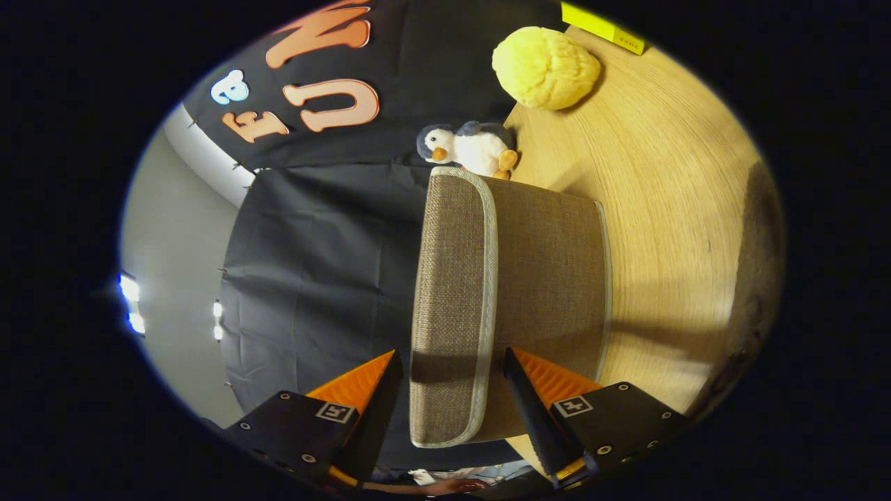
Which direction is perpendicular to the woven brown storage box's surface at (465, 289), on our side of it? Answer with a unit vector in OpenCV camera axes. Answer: x=0.26, y=-0.26, z=-0.93
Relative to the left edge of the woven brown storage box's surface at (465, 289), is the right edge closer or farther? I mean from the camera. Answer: farther
